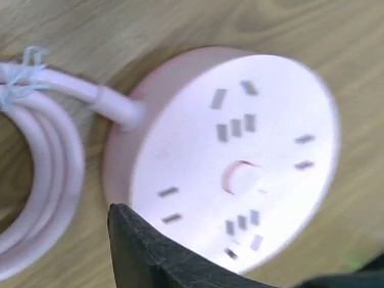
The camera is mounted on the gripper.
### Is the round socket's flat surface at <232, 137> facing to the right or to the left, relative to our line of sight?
to the right

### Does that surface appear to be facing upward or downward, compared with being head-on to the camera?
downward

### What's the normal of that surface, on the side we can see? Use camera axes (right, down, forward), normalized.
x=0.53, y=0.29, z=-0.80

